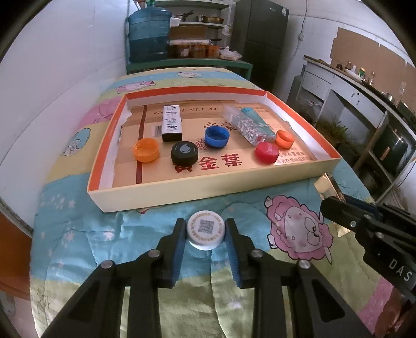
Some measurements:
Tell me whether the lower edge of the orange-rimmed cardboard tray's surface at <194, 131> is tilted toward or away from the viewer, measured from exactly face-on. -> Toward.
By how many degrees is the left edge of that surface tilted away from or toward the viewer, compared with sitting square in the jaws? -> 4° toward.
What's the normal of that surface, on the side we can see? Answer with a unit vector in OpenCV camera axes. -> x=0.10, y=-0.68, z=-0.72
